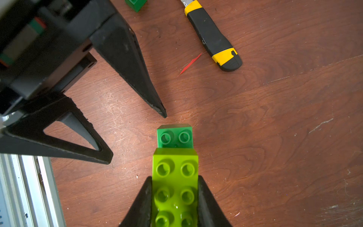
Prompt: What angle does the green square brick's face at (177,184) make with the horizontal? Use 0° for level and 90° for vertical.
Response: 8°.

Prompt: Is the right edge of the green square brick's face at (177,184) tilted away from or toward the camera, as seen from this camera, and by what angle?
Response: 4° away.

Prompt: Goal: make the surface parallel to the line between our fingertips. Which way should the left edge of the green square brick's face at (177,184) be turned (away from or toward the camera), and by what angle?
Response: Turn it 3° away from the camera.

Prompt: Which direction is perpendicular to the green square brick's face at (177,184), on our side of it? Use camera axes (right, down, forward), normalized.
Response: (0.09, -0.11, -0.99)

